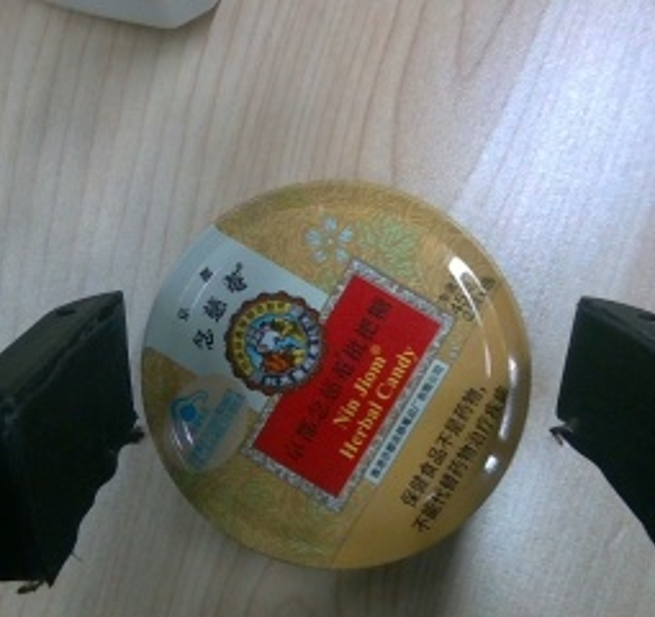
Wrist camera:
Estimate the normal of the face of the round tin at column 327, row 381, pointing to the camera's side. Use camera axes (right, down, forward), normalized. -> x=-0.04, y=0.04, z=-1.00
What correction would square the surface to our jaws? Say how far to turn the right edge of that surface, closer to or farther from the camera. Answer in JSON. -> {"turn": "farther", "degrees": 5}
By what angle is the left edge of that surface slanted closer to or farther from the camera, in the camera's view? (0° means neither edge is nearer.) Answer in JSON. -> {"direction": "farther", "degrees": 2}
